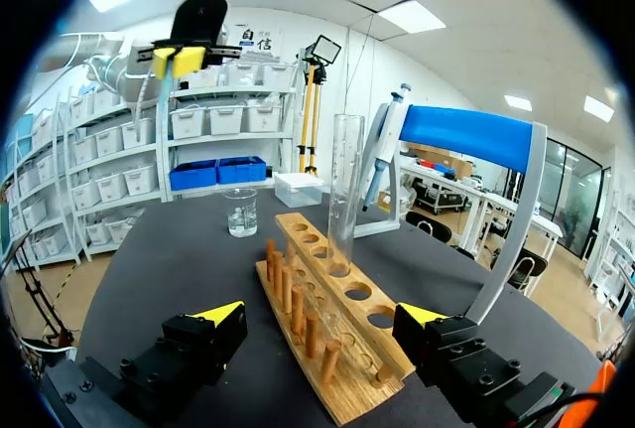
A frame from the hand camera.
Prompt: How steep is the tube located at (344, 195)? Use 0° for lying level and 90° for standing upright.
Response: 87 degrees

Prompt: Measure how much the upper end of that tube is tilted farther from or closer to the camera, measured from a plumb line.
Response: closer to the camera by 2 degrees

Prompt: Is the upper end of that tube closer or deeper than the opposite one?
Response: closer

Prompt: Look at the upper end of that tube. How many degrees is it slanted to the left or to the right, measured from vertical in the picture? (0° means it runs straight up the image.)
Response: to the right by 4 degrees

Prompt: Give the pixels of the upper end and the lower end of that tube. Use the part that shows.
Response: (349, 114) and (337, 276)

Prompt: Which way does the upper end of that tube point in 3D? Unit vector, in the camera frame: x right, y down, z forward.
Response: x=0.02, y=-0.91, z=-0.40

